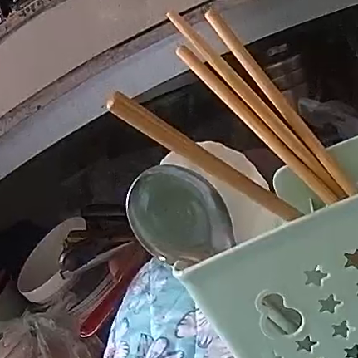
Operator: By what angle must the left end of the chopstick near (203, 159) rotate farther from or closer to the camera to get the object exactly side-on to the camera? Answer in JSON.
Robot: {"turn": "farther", "degrees": 30}
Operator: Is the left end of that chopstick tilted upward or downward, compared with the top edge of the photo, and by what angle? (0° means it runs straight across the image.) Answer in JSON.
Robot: {"direction": "up", "degrees": 33}
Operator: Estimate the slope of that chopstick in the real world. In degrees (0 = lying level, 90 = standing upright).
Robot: 63°.
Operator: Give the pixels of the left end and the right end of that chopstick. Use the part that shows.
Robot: (109, 99) and (298, 219)
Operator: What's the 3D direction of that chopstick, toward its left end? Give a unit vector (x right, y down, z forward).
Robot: x=-0.78, y=-0.44, z=-0.45
